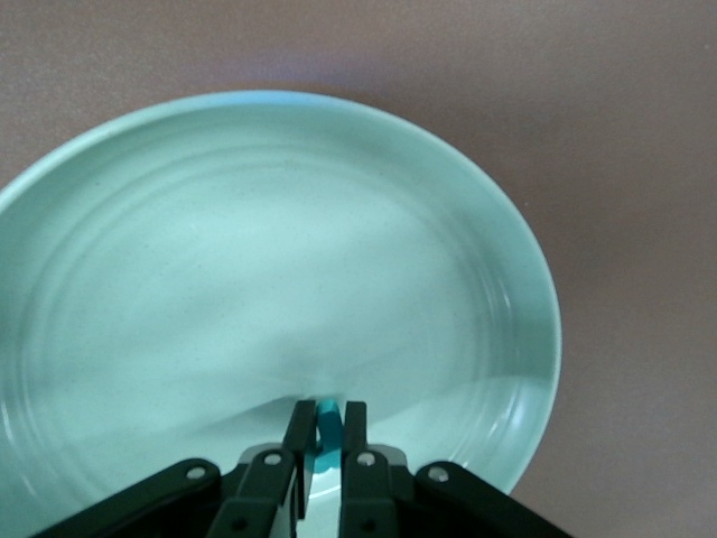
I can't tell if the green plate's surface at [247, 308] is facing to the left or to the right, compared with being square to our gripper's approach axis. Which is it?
Right.
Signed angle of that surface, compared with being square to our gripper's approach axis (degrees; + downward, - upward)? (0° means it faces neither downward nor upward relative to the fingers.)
14
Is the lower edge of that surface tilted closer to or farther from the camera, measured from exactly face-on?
Farther.
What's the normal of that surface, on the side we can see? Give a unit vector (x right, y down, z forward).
x=0.20, y=0.34, z=-0.92
